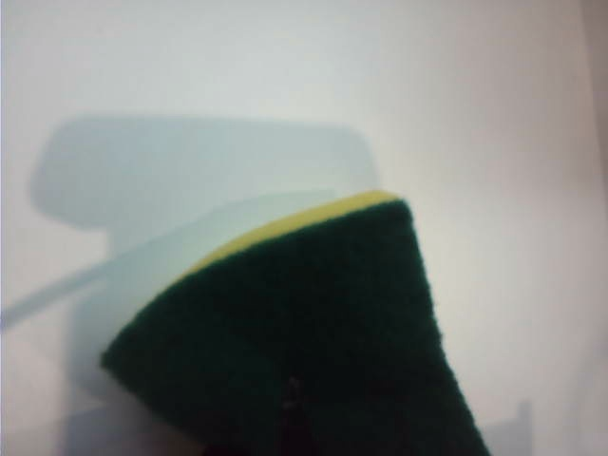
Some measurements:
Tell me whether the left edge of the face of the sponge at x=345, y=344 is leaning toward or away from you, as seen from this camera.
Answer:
Toward.
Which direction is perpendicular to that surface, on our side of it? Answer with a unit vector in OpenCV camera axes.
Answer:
[0.44, -0.03, -0.90]
